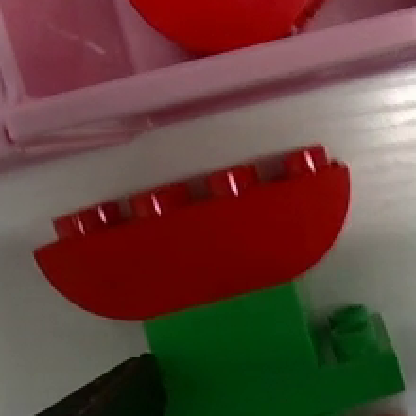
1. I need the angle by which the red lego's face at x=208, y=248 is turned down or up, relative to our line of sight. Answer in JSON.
{"direction": "down", "degrees": 9}
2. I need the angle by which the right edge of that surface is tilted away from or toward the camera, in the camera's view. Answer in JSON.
{"direction": "toward", "degrees": 7}
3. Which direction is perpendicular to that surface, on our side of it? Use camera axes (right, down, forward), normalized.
(-0.12, 0.10, -0.99)
